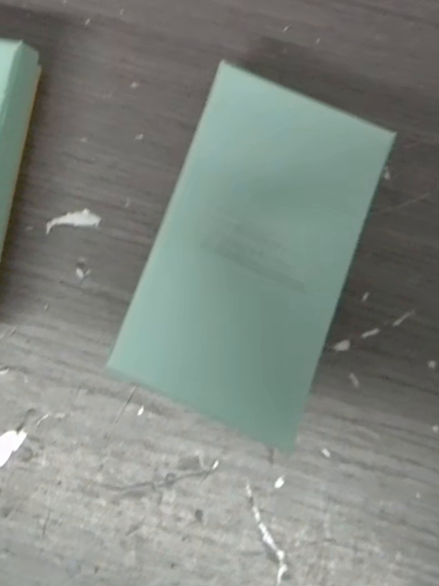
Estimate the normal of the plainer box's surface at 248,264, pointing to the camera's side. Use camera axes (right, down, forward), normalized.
(-0.07, 0.14, -0.99)

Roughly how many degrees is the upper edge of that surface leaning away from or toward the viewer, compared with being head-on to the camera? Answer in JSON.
{"direction": "toward", "degrees": 6}

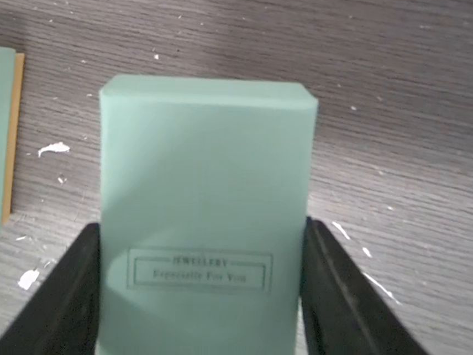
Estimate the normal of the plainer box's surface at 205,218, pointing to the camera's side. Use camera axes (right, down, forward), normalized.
(0.04, 0.43, -0.90)

